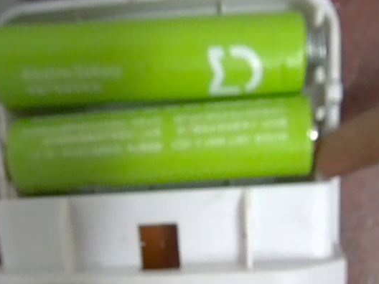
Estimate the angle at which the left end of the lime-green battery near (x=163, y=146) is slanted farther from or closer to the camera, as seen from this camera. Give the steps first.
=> Ends: left (x=5, y=160); right (x=315, y=133)
Axis, right to left (right, down, forward): [-0.99, 0.08, 0.08]
Result: 9° farther
